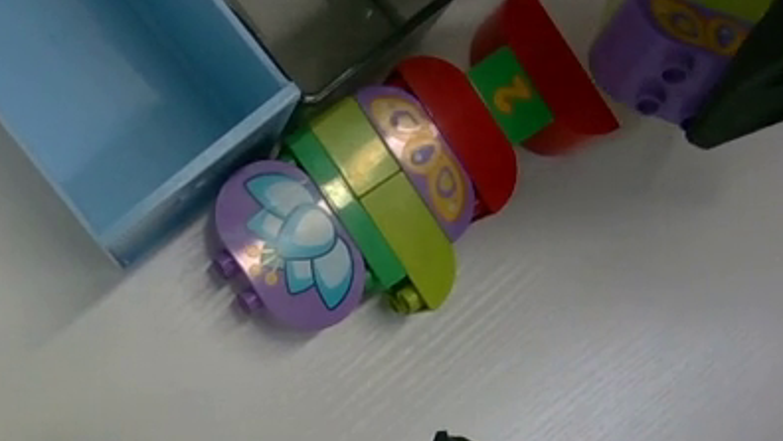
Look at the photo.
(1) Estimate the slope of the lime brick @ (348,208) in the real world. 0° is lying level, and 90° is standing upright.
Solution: 2 deg
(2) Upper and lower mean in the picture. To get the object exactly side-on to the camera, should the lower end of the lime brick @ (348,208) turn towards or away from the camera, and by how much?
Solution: Turn it 5 deg away from the camera
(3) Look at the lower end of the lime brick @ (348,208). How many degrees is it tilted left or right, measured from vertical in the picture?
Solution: 34 deg right
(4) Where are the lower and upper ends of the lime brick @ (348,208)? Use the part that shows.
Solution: (397,283) and (297,132)
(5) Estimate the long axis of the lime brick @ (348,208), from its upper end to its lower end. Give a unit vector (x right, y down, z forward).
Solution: [0.55, 0.83, -0.04]
